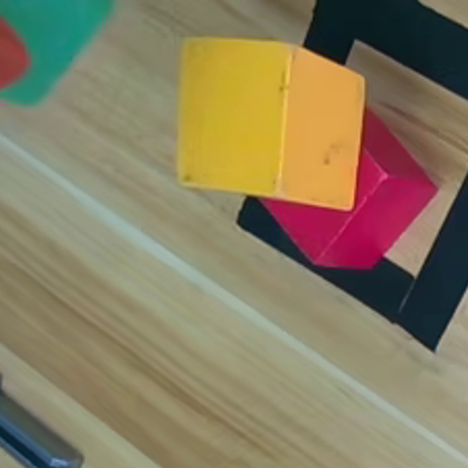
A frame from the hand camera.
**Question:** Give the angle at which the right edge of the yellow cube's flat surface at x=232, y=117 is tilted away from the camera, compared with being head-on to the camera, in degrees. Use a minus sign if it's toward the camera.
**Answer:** -40

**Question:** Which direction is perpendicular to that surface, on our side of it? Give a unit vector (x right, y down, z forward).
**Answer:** x=-0.64, y=-0.04, z=-0.77

